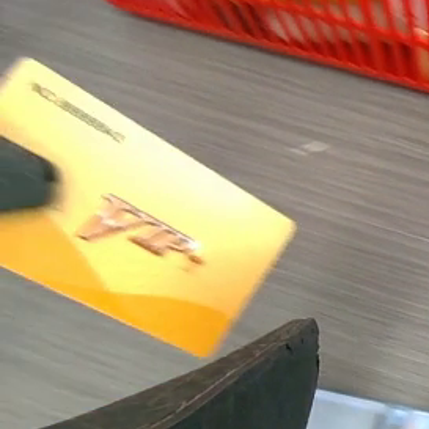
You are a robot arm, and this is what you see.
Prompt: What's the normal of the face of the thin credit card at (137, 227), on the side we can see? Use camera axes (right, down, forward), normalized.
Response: x=0.08, y=0.03, z=-1.00

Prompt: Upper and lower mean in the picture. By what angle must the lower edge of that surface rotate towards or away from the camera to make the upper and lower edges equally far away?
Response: turn it 3 degrees towards the camera

